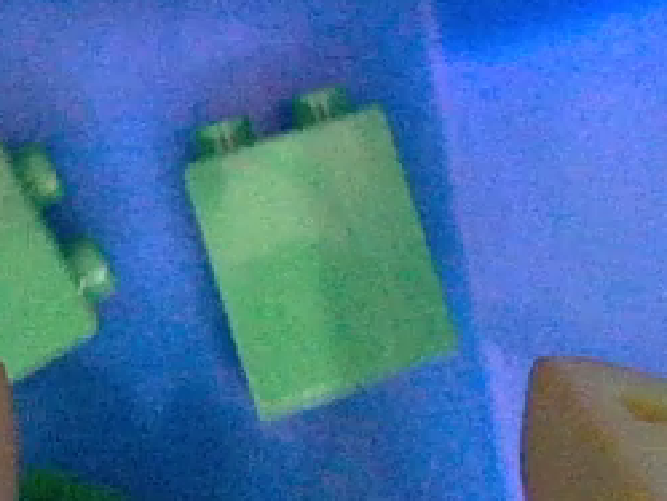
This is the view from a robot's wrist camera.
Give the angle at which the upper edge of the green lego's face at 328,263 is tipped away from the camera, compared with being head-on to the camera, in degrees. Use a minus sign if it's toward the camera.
-6

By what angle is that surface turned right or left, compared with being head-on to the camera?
Right by 9 degrees.

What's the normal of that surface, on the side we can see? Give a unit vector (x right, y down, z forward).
x=0.17, y=0.09, z=-0.98

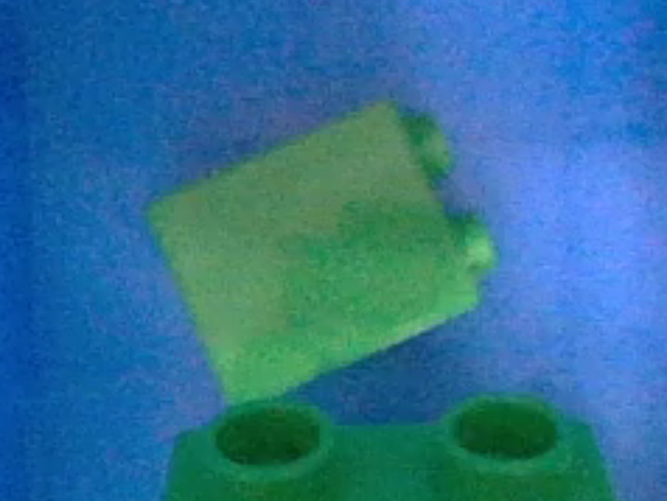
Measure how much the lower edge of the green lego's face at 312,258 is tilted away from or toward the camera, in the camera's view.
Toward by 2 degrees.

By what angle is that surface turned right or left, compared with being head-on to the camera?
Left by 3 degrees.

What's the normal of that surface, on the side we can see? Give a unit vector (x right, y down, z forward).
x=-0.04, y=-0.04, z=-1.00

